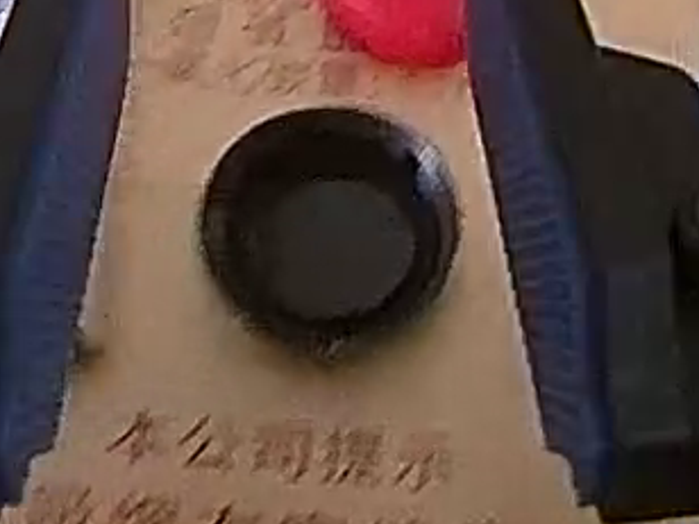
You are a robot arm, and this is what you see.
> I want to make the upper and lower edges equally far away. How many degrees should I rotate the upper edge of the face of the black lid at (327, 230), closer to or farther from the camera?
Turn it closer to the camera by 8 degrees.
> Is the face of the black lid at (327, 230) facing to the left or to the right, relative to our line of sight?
To the left.
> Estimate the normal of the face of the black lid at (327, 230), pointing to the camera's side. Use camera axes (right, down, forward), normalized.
(-0.14, -0.11, -0.98)
